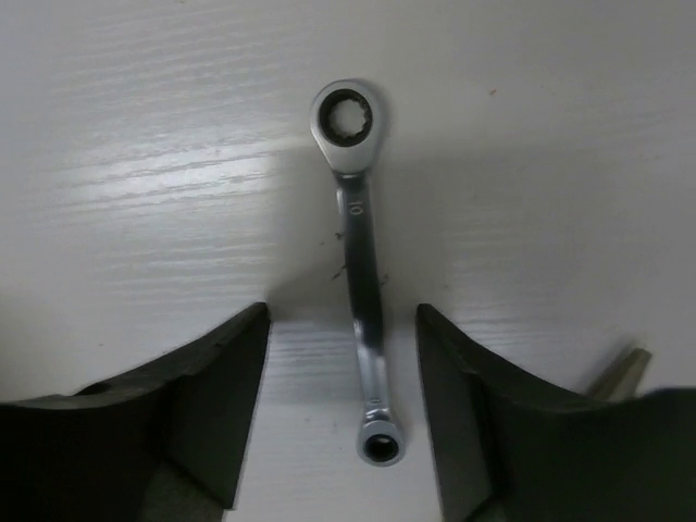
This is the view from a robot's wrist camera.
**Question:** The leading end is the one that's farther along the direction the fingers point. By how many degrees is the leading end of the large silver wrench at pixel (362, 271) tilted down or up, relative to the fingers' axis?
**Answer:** 60° up

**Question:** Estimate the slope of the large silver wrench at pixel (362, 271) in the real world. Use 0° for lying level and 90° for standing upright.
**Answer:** 2°

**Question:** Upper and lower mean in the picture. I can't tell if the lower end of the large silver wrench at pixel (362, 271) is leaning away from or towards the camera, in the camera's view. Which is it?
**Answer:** away

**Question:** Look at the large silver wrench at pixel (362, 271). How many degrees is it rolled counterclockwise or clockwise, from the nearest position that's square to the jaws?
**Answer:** 7° counterclockwise

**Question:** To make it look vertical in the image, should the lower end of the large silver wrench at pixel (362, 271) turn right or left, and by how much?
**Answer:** turn it 6° left

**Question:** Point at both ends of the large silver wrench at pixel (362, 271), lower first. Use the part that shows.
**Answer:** (382, 466) and (342, 80)

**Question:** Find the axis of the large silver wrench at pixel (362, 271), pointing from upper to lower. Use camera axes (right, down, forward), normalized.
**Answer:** (0.11, 0.93, 0.34)

